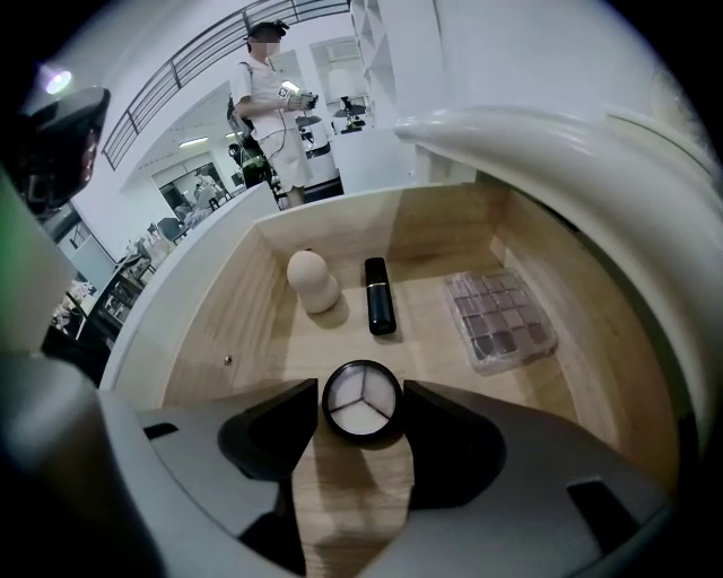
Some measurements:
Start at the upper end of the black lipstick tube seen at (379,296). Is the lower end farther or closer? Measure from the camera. Closer
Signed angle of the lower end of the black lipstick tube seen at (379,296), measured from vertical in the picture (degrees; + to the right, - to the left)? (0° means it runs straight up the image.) 8
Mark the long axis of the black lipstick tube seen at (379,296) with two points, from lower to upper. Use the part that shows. (384,335) and (373,257)
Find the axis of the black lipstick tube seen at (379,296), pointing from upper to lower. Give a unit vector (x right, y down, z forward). (0.06, 0.80, -0.60)
